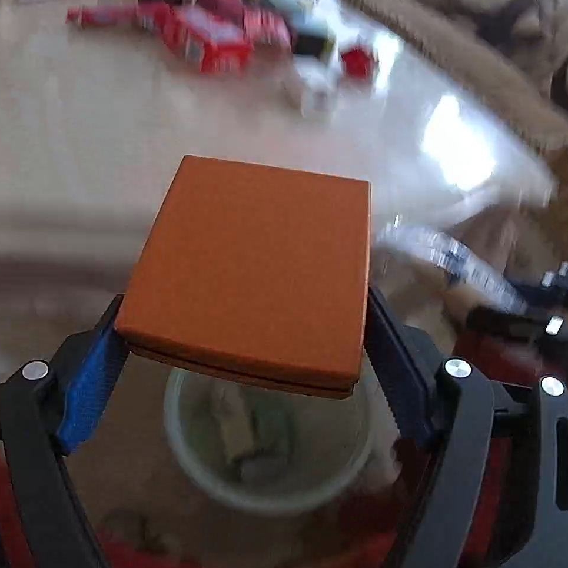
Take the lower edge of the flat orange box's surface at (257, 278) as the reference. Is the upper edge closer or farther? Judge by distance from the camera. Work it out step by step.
Normal (right, down, forward): x=0.06, y=-0.41, z=-0.91
Result: farther

